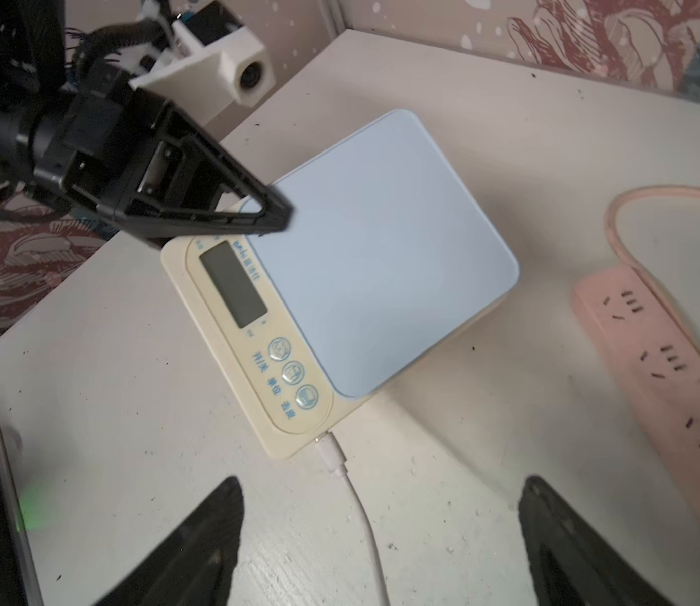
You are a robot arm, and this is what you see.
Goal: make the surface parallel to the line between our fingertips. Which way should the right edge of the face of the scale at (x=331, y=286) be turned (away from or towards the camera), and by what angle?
0 degrees
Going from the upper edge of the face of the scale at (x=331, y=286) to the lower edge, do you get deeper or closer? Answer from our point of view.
closer
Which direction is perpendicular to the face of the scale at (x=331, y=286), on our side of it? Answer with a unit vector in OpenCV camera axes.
x=-0.09, y=-0.14, z=-0.99
